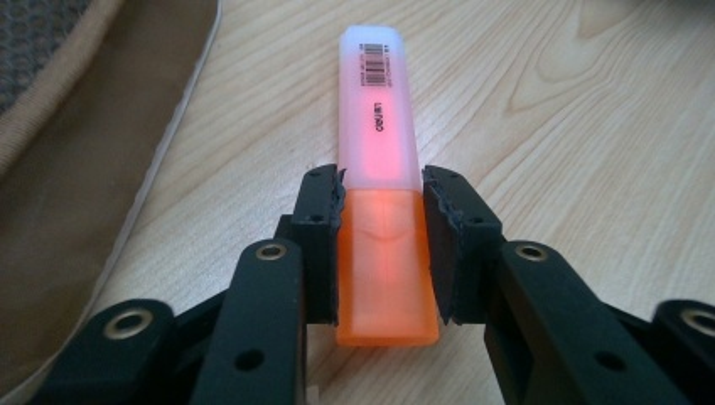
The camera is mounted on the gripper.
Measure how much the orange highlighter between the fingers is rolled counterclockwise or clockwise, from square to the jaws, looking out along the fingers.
3° counterclockwise

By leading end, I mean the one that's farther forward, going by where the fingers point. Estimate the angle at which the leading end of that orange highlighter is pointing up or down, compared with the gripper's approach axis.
47° up

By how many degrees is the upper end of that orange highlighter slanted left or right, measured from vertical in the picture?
4° left

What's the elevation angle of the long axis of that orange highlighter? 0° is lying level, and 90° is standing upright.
4°

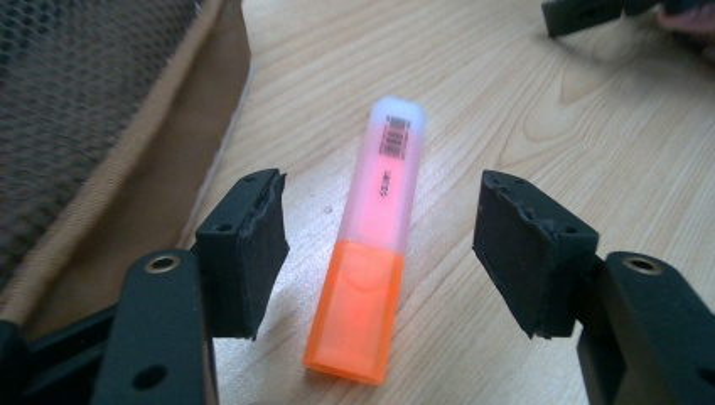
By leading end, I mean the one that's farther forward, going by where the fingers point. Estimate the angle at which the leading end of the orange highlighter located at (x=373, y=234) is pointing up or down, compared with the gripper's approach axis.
39° up

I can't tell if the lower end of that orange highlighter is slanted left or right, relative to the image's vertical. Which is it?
left

